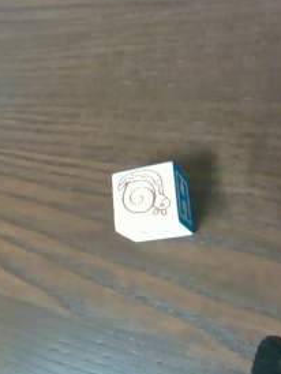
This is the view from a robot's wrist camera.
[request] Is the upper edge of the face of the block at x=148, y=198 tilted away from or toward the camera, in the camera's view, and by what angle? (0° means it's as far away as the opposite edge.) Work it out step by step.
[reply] Normal (right, down, forward): (-0.33, -0.29, -0.90)
Result: Away from the camera by 17 degrees.
